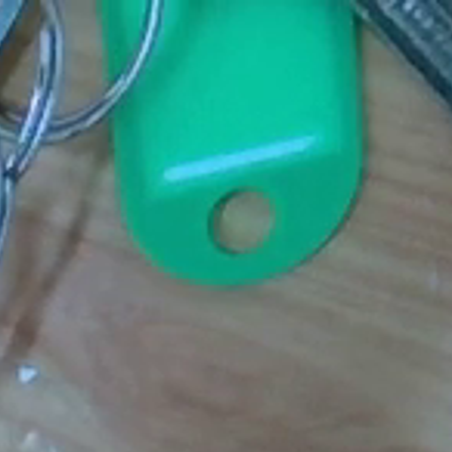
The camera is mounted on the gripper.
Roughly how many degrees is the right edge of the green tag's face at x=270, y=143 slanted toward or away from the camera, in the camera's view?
Toward the camera by 1°.
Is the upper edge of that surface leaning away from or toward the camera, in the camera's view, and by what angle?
Away from the camera by 4°.
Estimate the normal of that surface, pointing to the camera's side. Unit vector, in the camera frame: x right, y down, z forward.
x=-0.04, y=-0.02, z=-1.00
